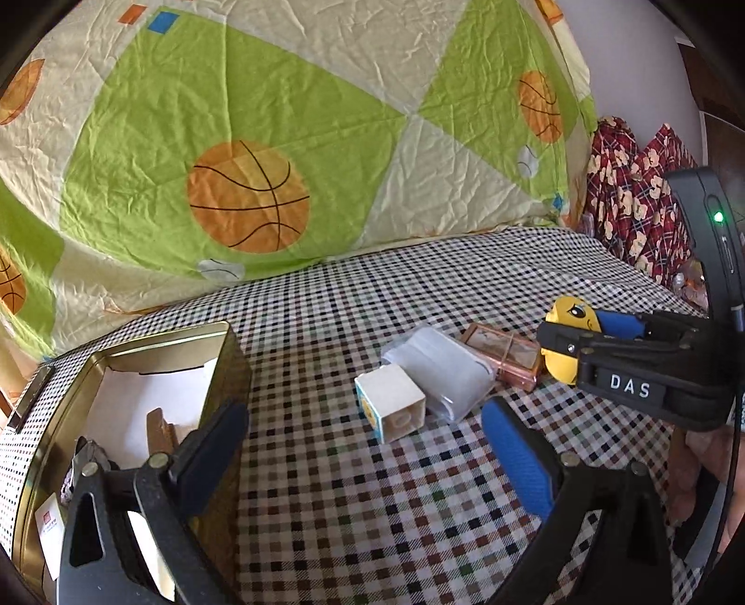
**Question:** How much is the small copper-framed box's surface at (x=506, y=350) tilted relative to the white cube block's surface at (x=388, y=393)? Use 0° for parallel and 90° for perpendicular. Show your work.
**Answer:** Normal (right, down, forward): [-0.10, -0.84, -0.54]
Other normal: [-0.09, -0.85, -0.51]
Result: 2°

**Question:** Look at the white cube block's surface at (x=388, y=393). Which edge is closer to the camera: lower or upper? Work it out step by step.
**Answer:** Normal (right, down, forward): [-0.09, -0.85, -0.51]
Result: Lower

